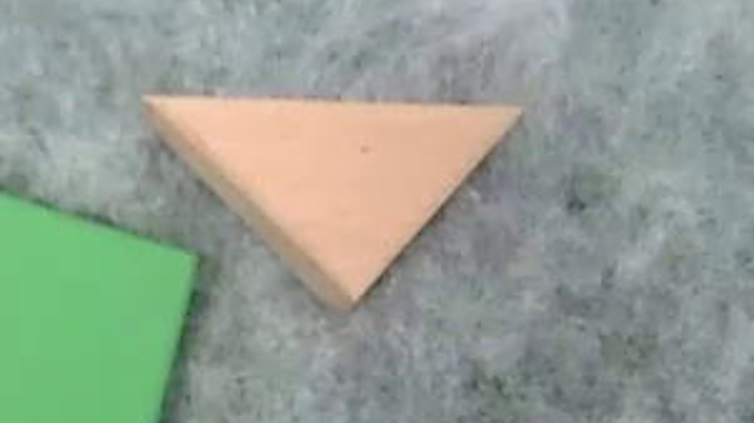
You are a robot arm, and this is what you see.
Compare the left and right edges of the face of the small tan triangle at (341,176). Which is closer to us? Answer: Left
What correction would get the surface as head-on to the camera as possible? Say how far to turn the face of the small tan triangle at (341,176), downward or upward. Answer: Turn it 21° down
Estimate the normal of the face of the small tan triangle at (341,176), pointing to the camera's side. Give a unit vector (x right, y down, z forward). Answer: x=0.29, y=-0.31, z=-0.90
